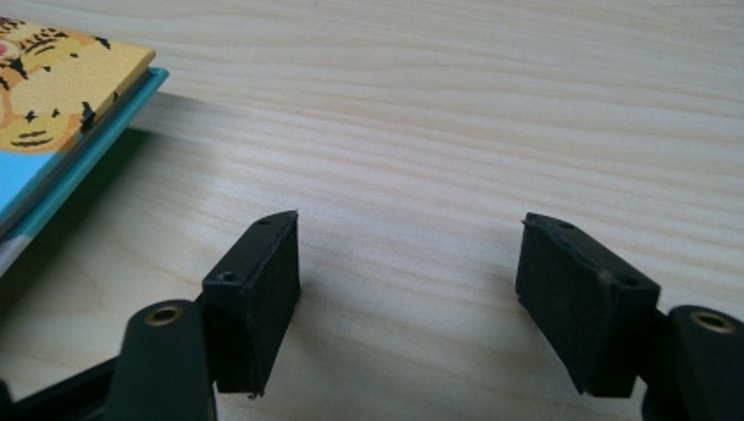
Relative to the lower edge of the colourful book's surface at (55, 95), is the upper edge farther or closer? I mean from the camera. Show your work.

Normal (right, down, forward): x=0.03, y=-0.51, z=-0.86
Result: farther

